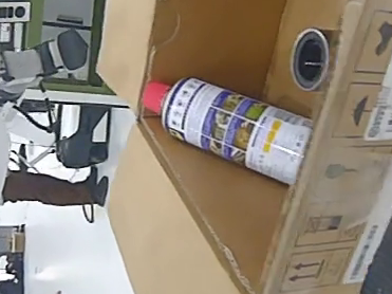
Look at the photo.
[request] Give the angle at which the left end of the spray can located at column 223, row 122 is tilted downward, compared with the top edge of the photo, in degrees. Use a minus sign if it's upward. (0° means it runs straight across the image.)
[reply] -23
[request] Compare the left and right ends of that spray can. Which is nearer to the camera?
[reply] The right end.
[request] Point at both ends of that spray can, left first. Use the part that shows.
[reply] column 144, row 89 and column 304, row 155
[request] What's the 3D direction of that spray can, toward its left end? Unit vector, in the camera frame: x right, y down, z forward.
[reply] (-0.82, -0.37, 0.43)
